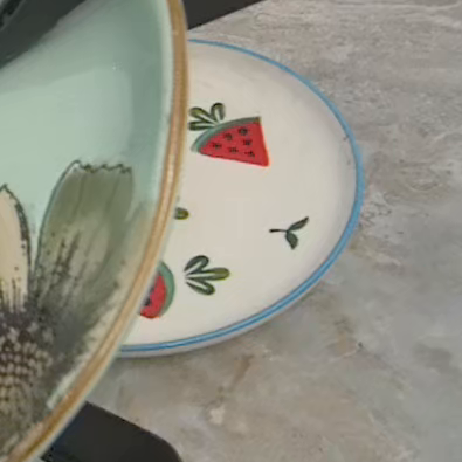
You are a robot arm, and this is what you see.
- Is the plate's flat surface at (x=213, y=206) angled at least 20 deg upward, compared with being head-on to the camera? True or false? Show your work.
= Normal (right, down, forward): (-0.13, -0.67, -0.73)
Result: true
